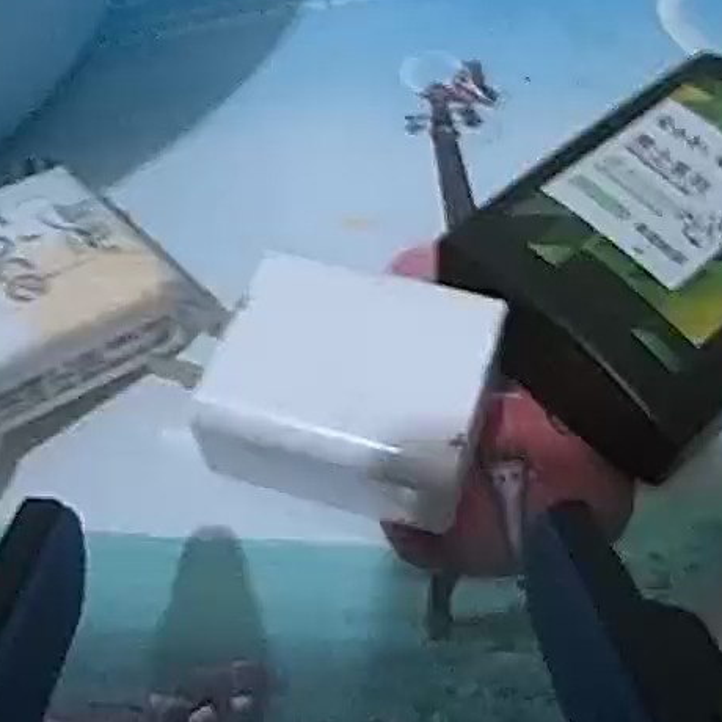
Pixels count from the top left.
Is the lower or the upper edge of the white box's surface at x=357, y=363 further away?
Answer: upper
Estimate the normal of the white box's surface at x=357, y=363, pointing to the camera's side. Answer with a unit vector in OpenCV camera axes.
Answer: x=-0.08, y=-0.53, z=-0.84
